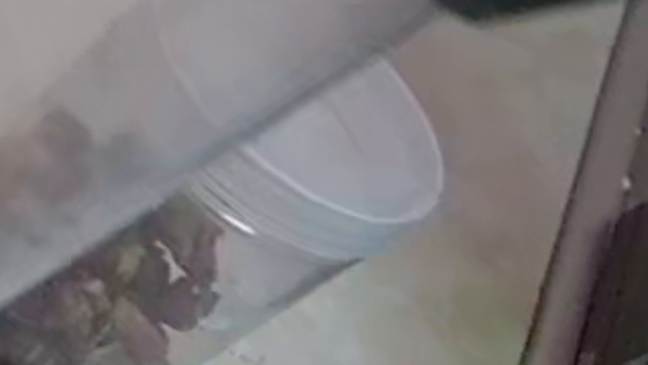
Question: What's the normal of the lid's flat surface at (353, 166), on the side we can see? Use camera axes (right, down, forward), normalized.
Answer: [0.57, -0.52, -0.64]

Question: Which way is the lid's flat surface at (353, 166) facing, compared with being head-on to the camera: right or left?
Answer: Right.

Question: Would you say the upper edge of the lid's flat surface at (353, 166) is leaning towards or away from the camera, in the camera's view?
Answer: Away.

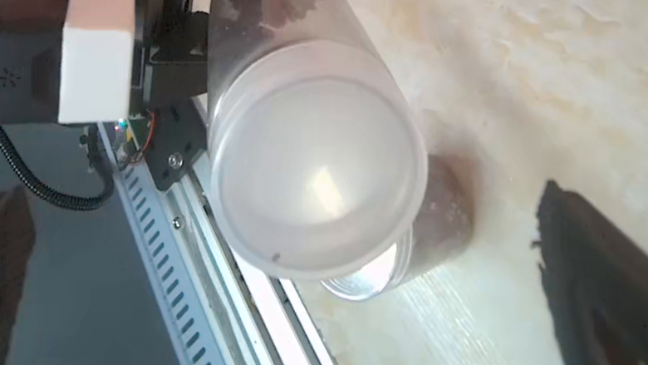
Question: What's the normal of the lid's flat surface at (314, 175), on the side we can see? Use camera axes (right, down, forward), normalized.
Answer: [0.11, 0.52, -0.85]

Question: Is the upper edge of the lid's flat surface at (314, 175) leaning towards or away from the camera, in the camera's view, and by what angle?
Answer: Towards by 31°.

